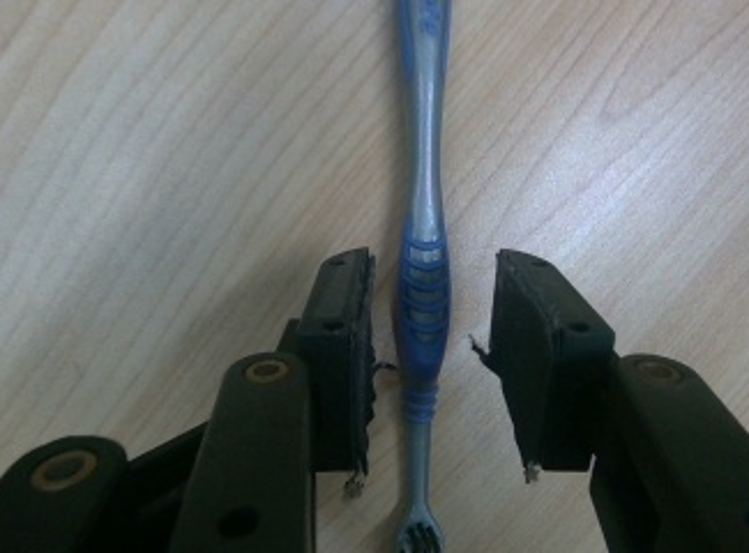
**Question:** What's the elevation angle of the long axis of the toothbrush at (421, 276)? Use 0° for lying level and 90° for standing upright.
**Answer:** 1 degree

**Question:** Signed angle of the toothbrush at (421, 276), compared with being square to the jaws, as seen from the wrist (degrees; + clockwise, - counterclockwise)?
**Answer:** 1

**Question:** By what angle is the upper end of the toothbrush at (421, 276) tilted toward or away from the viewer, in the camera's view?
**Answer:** toward the viewer by 6 degrees

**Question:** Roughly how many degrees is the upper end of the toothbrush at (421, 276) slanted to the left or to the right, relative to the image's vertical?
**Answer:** to the right by 1 degree

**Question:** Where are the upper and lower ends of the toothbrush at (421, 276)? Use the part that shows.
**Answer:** (427, 0) and (415, 552)

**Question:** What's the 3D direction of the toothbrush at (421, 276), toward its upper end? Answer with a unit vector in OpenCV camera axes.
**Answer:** [0.02, -1.00, -0.08]

